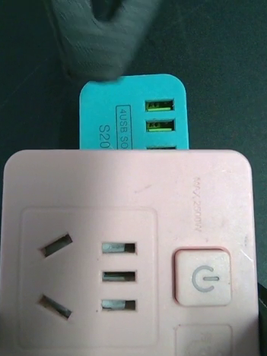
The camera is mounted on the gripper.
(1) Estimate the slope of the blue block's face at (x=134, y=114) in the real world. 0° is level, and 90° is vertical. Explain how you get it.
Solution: Normal (right, down, forward): (-0.05, -0.12, -0.99)
Up: (-0.06, -0.14, -0.99)
Result: 1 degree
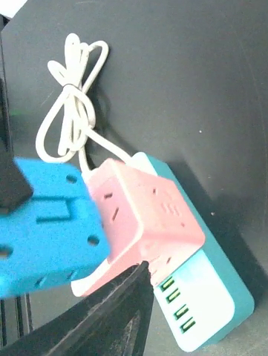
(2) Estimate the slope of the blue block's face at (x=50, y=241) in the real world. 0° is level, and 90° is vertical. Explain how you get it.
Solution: Normal (right, down, forward): (0.46, -0.59, -0.66)
Up: (-0.71, -0.26, -0.66)
Result: 75 degrees
